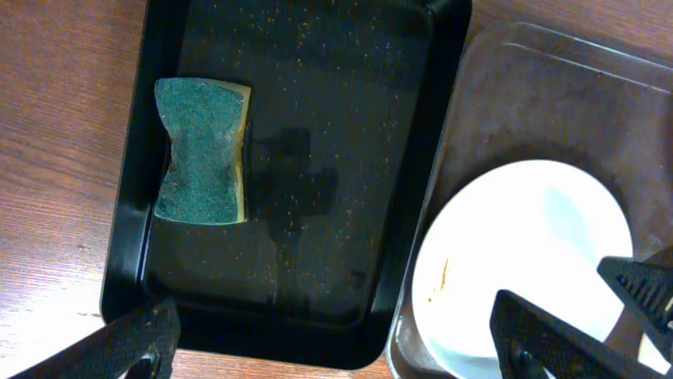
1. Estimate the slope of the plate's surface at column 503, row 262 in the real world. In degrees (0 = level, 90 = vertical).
0 degrees
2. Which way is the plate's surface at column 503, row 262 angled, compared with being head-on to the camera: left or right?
Right
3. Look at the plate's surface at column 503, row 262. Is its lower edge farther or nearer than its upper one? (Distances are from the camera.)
Farther
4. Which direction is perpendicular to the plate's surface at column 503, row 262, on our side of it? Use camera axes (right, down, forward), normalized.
x=0.13, y=0.13, z=-0.98
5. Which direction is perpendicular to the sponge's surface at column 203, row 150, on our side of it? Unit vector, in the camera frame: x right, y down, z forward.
x=0.21, y=0.20, z=-0.96
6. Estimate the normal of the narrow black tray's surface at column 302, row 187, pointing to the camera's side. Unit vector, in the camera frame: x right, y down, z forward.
x=0.14, y=0.12, z=-0.98
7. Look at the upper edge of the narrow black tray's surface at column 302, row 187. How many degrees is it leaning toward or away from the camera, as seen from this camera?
7 degrees toward
